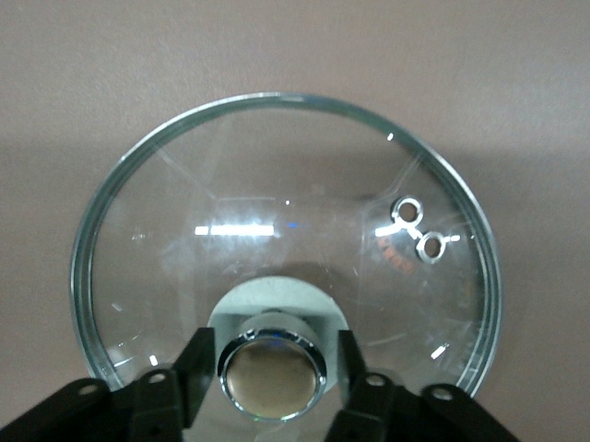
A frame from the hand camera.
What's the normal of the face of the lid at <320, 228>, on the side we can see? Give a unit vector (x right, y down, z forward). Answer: (-0.04, 0.19, -0.98)
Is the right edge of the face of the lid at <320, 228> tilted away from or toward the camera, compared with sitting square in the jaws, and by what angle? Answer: toward by 2°
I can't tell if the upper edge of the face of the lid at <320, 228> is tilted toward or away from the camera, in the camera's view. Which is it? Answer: toward
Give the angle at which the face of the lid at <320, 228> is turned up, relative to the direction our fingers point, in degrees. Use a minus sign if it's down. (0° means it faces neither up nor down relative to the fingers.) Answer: -7
